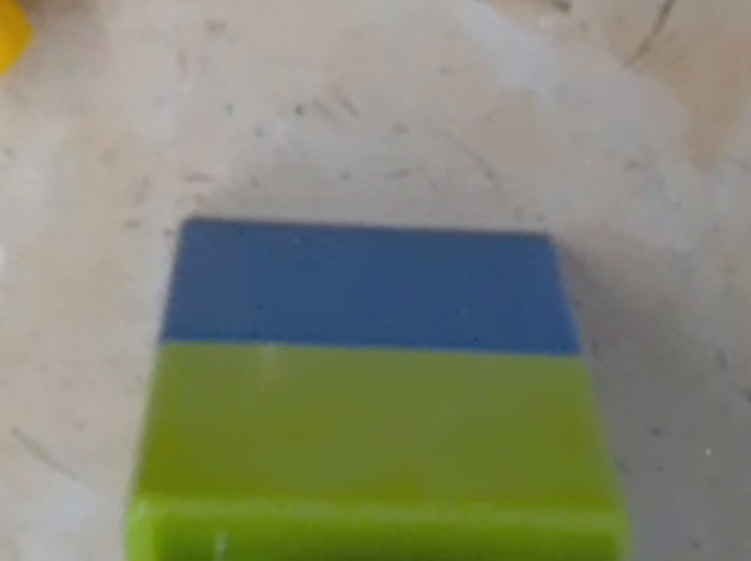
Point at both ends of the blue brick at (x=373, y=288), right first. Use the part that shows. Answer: (x=582, y=293) and (x=164, y=282)
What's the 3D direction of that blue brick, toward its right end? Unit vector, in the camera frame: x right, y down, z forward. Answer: x=1.00, y=0.03, z=0.01
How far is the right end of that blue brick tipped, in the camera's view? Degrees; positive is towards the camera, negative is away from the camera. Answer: -1
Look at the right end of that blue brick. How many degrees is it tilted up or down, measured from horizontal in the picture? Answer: down by 2°
